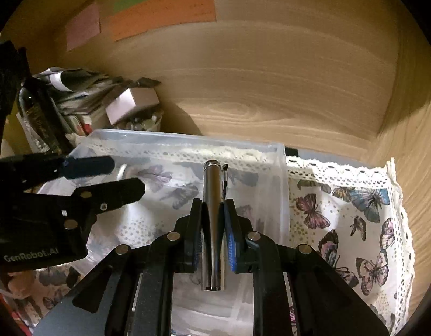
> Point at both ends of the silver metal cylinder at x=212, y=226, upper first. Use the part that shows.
x=213, y=160 and x=211, y=290
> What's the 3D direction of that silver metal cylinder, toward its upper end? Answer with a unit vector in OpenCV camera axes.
[0.00, -0.75, 0.66]
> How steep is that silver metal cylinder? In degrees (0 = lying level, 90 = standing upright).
3 degrees
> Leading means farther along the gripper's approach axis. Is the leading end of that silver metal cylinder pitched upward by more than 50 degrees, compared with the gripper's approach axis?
no
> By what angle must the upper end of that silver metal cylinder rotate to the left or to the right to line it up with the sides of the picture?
turn it left by 1 degree
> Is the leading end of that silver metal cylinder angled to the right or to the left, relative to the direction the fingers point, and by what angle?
right by 1 degree
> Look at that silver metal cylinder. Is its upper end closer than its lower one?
no
